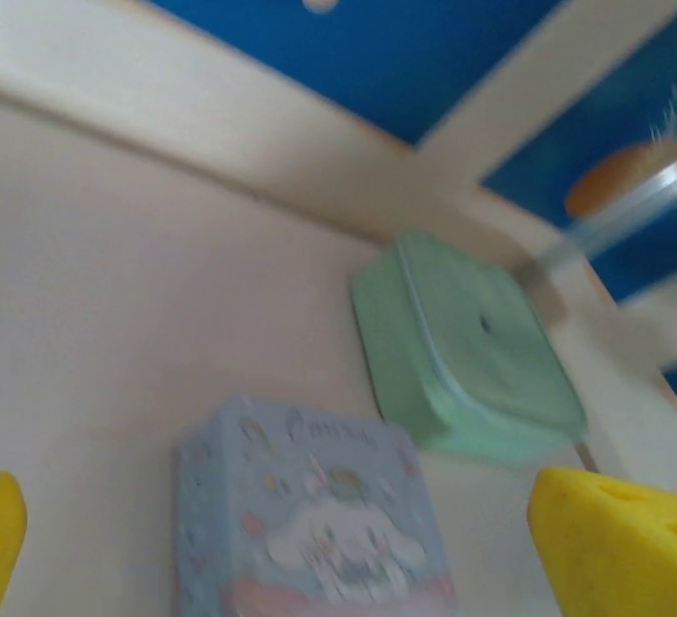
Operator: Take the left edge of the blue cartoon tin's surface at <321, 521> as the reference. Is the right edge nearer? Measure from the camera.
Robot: No
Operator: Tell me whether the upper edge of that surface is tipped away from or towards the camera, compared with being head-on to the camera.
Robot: Away from the camera
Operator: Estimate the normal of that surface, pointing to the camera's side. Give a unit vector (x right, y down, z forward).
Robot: x=0.64, y=-0.52, z=-0.57
